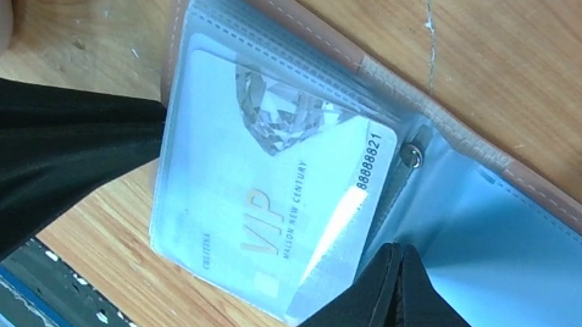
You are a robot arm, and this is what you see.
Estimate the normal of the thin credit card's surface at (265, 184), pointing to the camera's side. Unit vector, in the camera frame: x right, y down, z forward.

x=-0.51, y=0.46, z=-0.73

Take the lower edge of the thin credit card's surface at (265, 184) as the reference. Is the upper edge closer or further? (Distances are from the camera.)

closer

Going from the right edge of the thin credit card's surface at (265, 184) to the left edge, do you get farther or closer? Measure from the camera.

farther

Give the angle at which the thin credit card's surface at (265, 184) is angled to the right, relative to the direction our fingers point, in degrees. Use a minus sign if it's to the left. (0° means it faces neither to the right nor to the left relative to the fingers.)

-20

